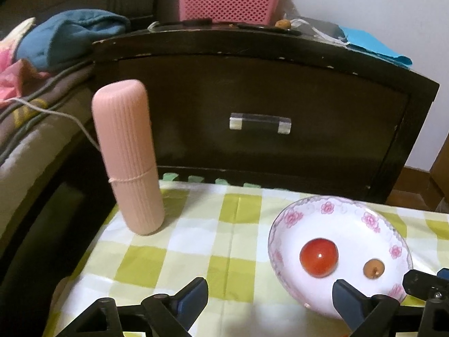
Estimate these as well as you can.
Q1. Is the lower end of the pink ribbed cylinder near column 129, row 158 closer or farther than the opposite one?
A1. Farther.

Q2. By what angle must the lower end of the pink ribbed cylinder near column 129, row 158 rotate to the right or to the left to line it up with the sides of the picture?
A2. Turn it 12 deg to the left.

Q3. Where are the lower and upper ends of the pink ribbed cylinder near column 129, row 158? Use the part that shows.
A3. column 149, row 234 and column 117, row 81

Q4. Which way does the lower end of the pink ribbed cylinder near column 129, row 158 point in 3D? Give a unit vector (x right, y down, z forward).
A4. x=0.00, y=0.84, z=0.54

